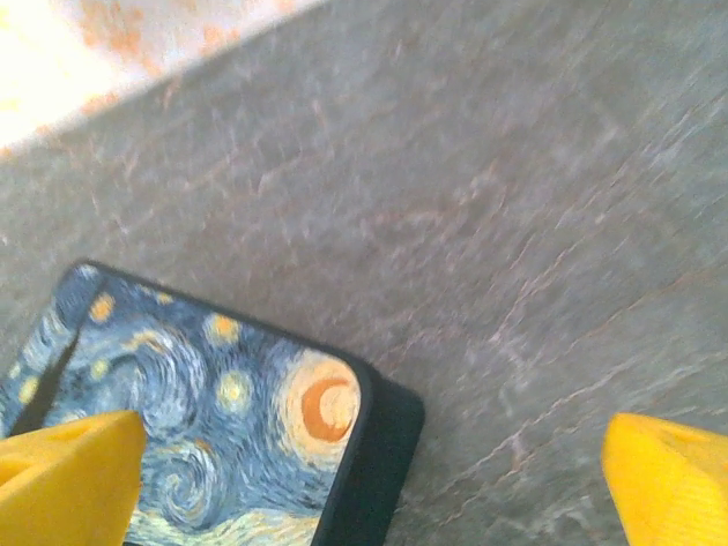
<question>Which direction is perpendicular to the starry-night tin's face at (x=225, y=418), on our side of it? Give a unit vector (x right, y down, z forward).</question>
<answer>(-0.37, -0.36, -0.86)</answer>
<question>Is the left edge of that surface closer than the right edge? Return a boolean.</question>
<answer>false</answer>
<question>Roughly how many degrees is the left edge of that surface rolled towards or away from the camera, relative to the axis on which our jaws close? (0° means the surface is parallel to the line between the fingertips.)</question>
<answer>away from the camera by 20 degrees</answer>
